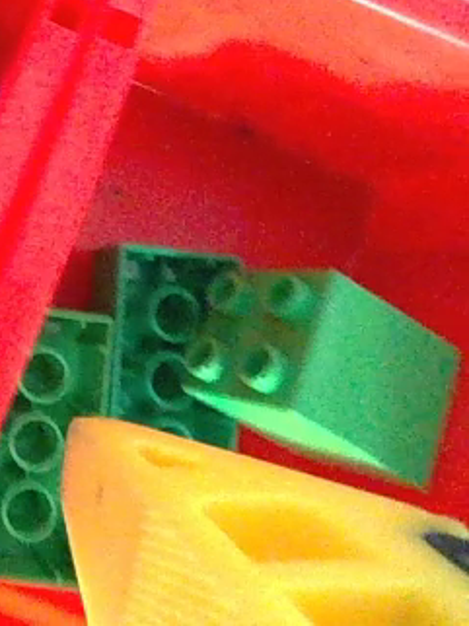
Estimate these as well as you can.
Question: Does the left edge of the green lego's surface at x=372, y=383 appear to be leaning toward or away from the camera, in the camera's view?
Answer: toward

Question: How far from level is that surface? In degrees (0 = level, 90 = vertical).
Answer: 14°

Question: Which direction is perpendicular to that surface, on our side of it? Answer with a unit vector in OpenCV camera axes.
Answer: [0.67, 0.05, -0.74]

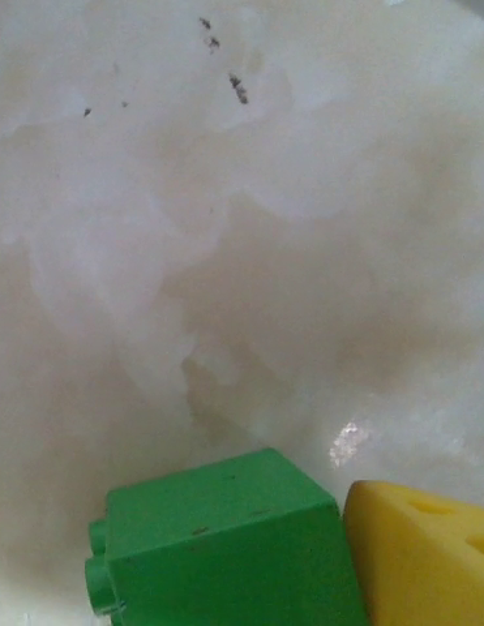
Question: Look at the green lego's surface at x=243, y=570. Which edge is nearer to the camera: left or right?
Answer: left

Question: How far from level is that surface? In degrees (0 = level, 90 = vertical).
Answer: 3°

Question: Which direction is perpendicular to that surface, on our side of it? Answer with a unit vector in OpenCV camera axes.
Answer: [0.27, -0.04, -0.96]

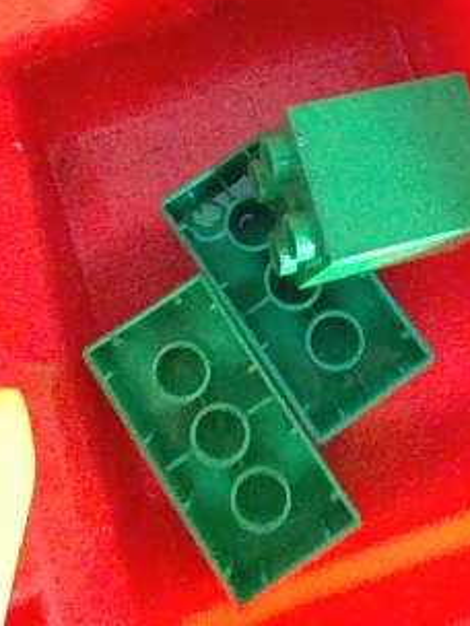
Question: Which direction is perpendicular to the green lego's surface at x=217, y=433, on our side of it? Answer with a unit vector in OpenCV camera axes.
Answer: [-0.06, 0.02, -1.00]

